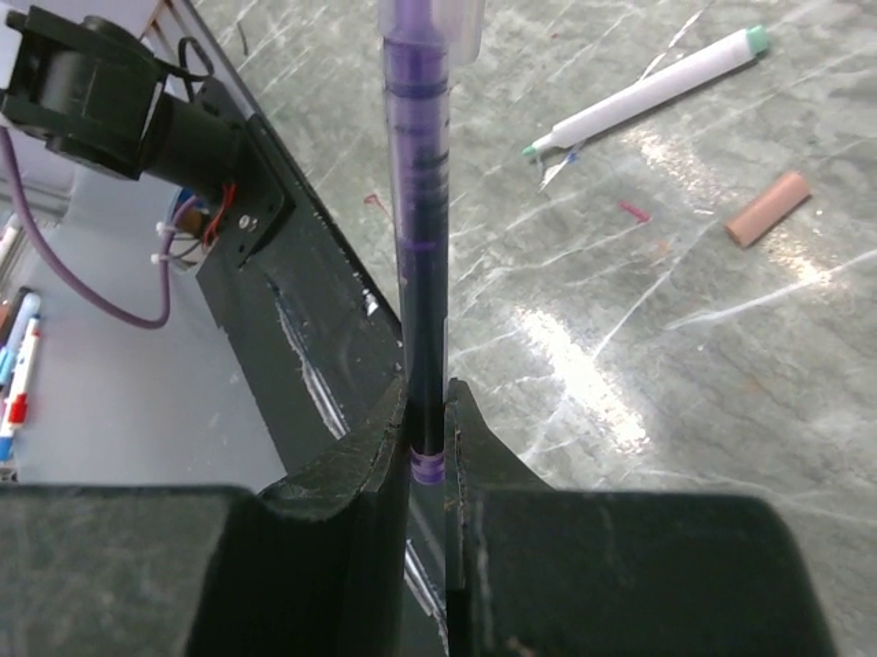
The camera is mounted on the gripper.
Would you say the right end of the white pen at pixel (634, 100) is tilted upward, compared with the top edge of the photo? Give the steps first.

Ends: right (766, 35); left (524, 154)
Result: yes

